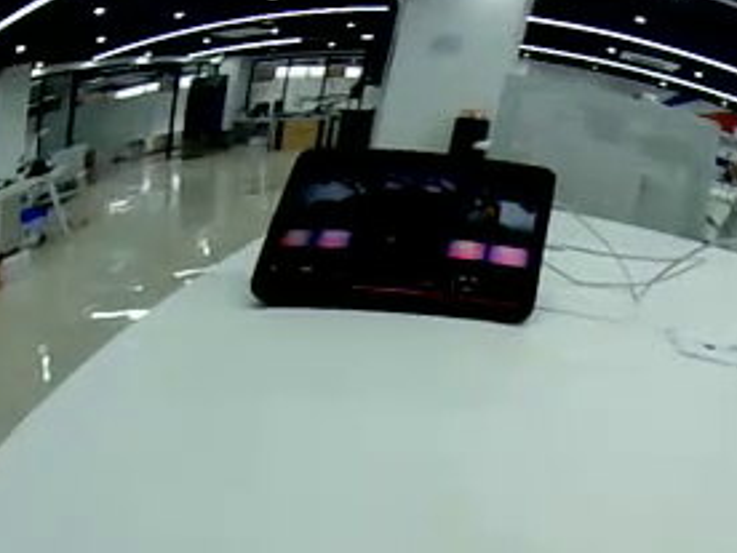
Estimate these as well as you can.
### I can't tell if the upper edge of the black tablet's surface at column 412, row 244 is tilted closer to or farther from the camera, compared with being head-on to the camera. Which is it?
Farther

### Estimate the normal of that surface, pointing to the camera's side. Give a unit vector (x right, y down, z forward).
[-0.15, -0.43, -0.89]

